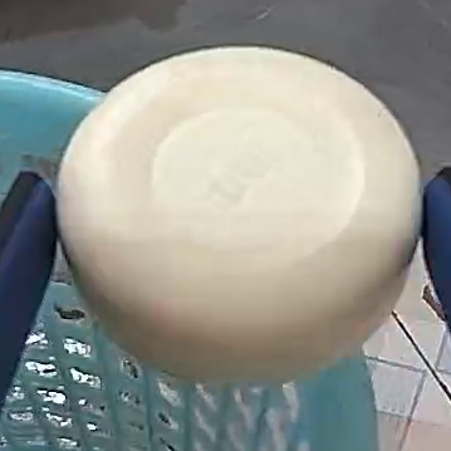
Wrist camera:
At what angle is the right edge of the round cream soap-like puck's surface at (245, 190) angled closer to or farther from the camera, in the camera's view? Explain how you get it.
Normal (right, down, forward): x=-0.02, y=-0.48, z=-0.88
Result: 0 deg.
